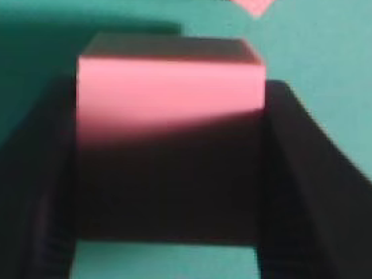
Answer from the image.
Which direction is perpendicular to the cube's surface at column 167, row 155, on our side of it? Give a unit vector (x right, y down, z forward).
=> (0.01, 0.31, -0.95)
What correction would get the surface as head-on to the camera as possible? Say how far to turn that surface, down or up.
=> turn it up by 19°
